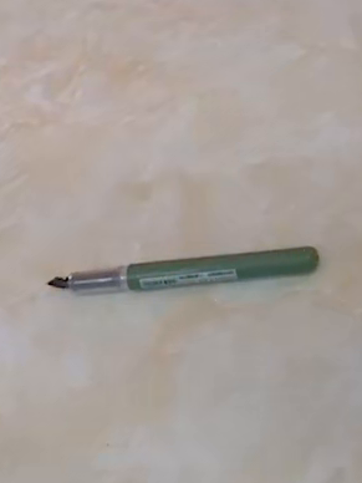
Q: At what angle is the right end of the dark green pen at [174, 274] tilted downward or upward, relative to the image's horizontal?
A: upward by 6 degrees
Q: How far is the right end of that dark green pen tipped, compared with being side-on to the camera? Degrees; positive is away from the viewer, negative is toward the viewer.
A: -21
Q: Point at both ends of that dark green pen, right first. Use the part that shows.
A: [319, 260] and [46, 286]
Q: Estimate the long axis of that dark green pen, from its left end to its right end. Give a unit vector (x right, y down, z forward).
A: x=0.94, y=-0.07, z=-0.34
